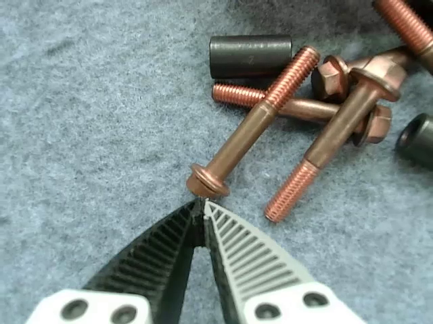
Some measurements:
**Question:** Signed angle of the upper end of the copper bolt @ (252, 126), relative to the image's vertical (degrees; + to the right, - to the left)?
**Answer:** 39

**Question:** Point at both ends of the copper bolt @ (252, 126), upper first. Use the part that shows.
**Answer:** (316, 49) and (196, 195)

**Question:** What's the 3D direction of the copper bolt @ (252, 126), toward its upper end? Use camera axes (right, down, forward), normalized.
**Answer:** (0.63, -0.77, -0.09)

